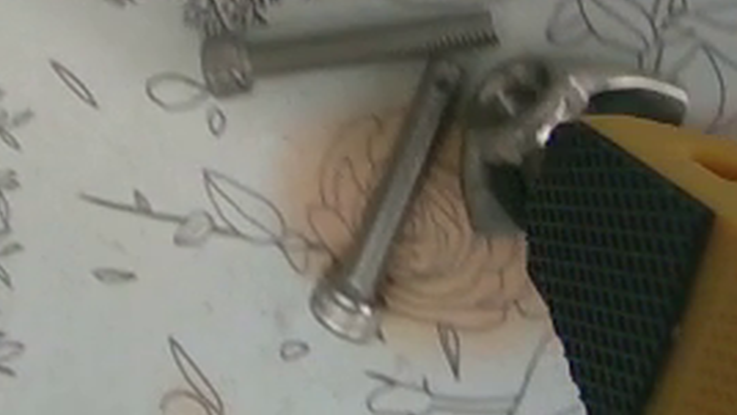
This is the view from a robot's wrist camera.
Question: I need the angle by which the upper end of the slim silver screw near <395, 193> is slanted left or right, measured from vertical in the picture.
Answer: 23 degrees right

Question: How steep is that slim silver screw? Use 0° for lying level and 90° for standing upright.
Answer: 4 degrees

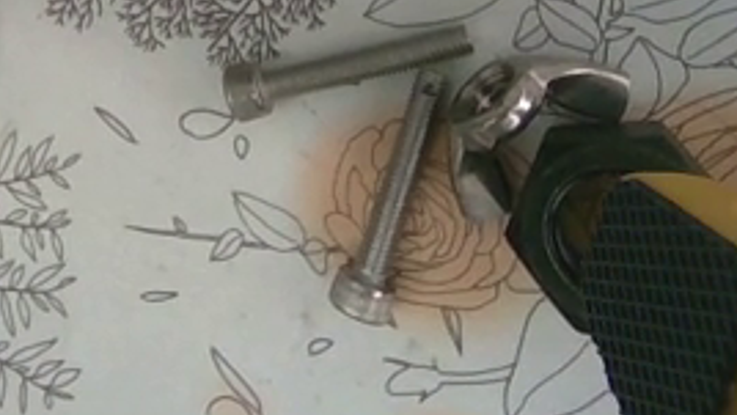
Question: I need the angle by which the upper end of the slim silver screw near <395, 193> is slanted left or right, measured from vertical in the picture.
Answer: 17 degrees right

